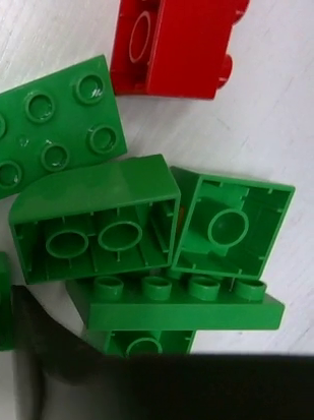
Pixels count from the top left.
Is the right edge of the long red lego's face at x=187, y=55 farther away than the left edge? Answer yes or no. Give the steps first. Normal (right, down, forward): (0.35, 0.27, -0.90)
Result: Yes
